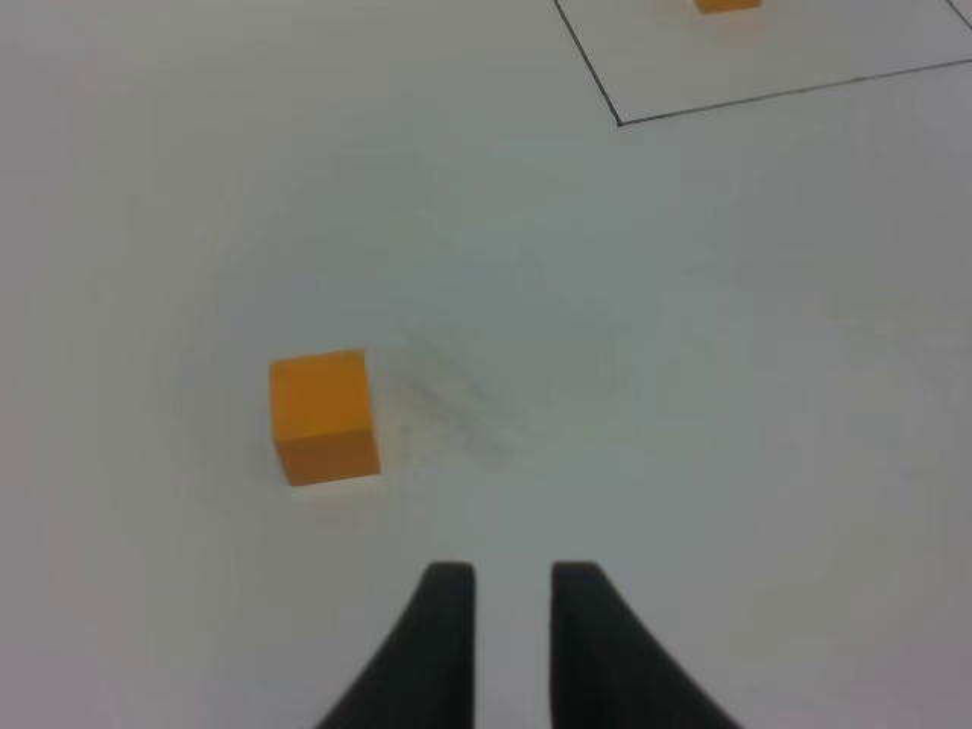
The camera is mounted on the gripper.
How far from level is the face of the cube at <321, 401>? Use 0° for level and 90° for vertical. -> 1°.
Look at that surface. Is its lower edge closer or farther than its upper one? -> Closer.
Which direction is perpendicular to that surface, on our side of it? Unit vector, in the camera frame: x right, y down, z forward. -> (-0.01, -0.56, -0.83)
